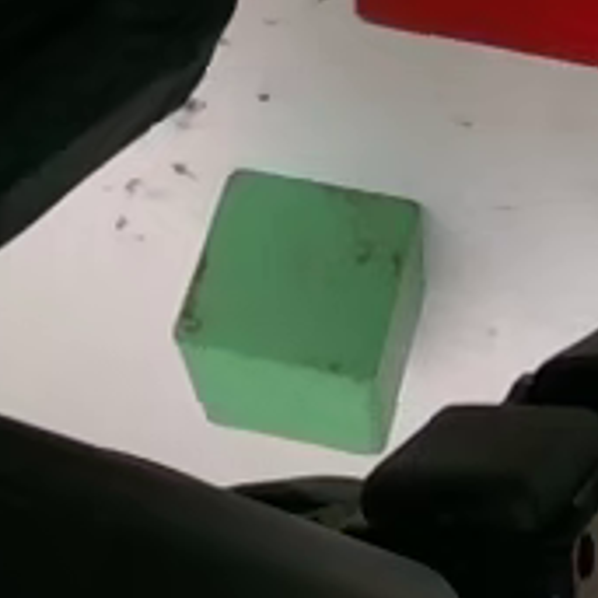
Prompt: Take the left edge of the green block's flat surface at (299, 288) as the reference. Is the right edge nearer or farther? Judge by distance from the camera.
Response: Nearer

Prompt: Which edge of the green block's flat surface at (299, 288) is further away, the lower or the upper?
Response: The upper edge

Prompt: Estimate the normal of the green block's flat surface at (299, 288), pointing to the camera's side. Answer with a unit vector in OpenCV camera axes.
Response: [-0.14, -0.42, -0.90]

